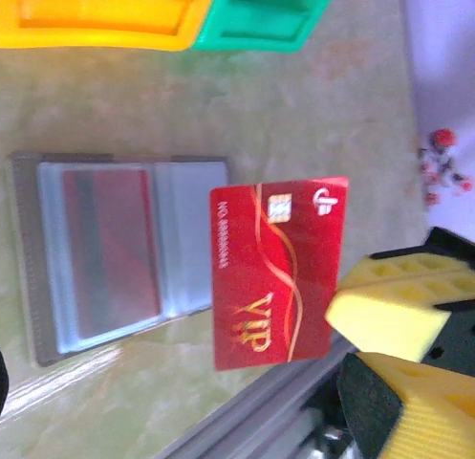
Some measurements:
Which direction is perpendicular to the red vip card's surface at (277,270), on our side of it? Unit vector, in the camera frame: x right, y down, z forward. [0.24, 0.33, -0.91]
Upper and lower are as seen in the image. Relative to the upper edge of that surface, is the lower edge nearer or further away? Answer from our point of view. further away
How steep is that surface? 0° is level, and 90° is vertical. 40 degrees
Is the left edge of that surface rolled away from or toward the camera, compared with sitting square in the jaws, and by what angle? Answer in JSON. {"direction": "toward", "degrees": 5}
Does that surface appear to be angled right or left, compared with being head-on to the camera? right
